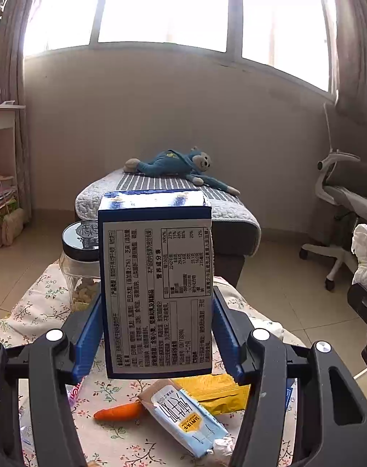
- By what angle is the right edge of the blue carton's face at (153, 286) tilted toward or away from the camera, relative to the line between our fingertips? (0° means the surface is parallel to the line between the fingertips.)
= away by 1°
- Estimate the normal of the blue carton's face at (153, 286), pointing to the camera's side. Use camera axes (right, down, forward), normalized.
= x=0.14, y=-0.10, z=-0.98
